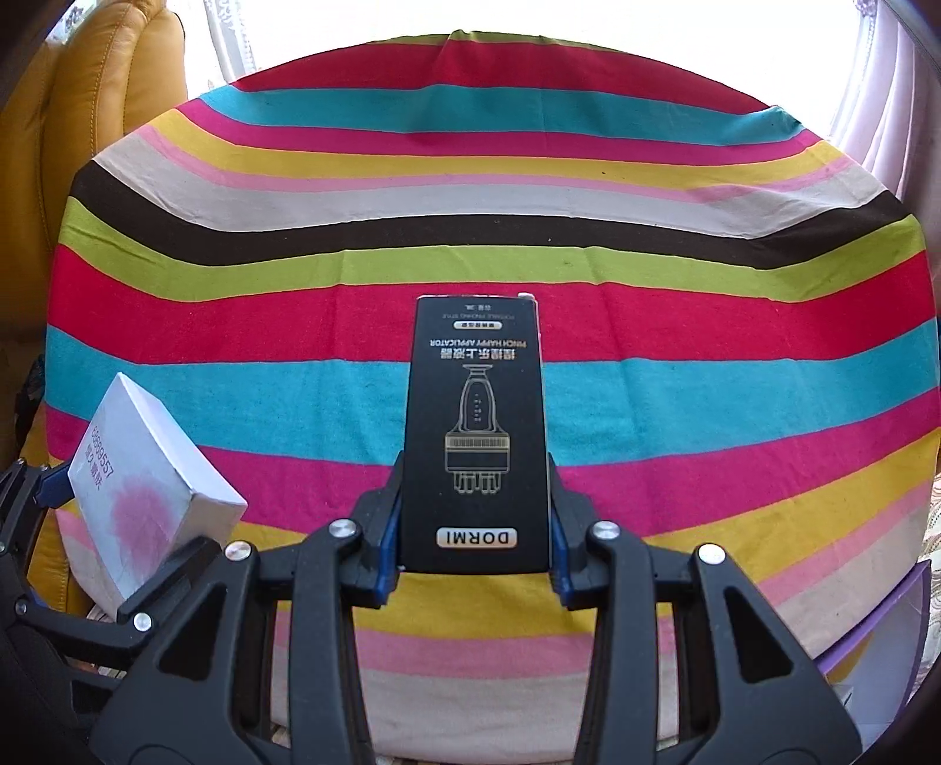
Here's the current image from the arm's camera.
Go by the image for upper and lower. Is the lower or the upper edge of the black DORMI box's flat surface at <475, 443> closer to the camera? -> Lower
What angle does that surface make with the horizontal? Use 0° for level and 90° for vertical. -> 8 degrees
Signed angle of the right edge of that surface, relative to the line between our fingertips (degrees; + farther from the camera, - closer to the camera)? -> 2
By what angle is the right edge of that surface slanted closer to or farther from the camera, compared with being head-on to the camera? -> 2 degrees farther
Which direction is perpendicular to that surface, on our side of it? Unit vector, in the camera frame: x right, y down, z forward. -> [0.02, -0.38, -0.93]
